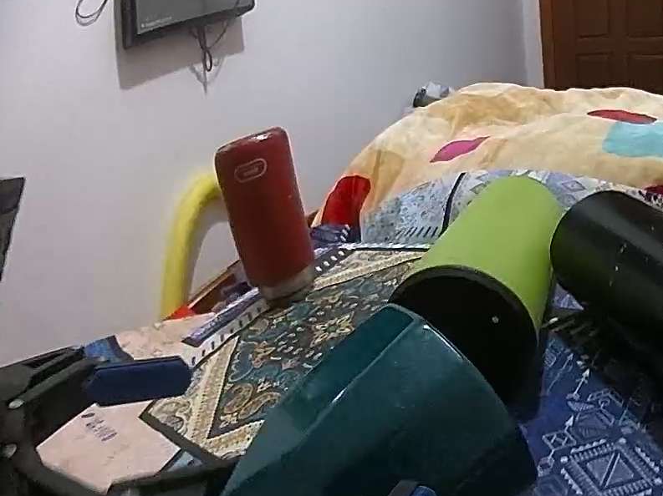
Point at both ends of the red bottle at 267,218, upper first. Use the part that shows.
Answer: 249,135 and 291,298
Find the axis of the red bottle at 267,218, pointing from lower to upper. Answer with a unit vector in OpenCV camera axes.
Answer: (-0.29, -0.92, -0.28)
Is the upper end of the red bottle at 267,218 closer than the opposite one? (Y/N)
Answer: Y
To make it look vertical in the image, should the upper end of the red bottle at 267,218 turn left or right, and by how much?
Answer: turn it 15° right
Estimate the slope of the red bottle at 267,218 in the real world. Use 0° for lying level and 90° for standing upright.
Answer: 88°
